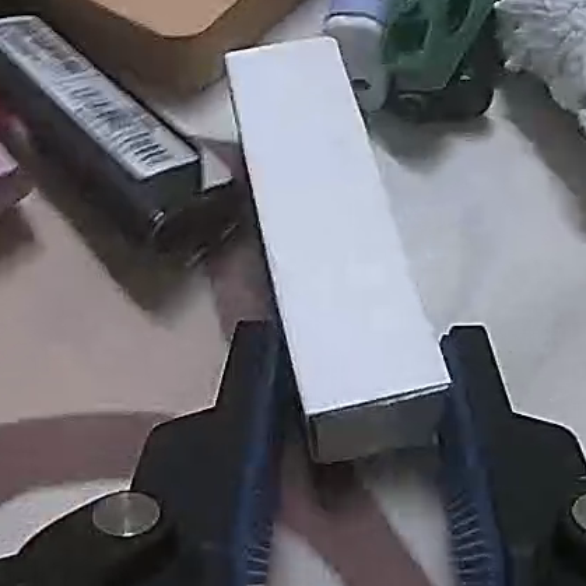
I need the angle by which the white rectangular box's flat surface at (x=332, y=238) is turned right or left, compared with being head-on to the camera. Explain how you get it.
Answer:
Normal (right, down, forward): (-0.12, -0.48, -0.87)
Result: Left by 6°.
